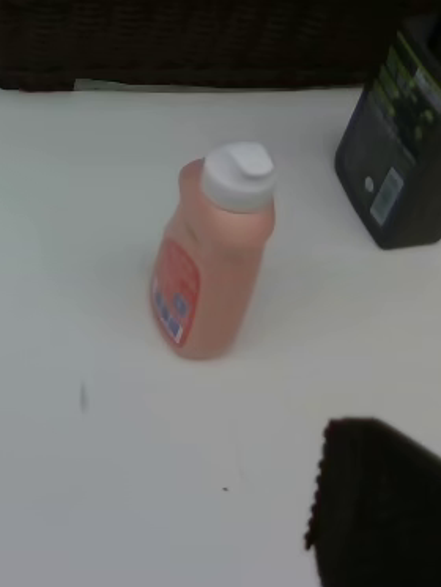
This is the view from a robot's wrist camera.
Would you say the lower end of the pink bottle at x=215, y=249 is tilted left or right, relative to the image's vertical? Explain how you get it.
Ends: lower x=186, y=358; upper x=244, y=140
Result: Left.

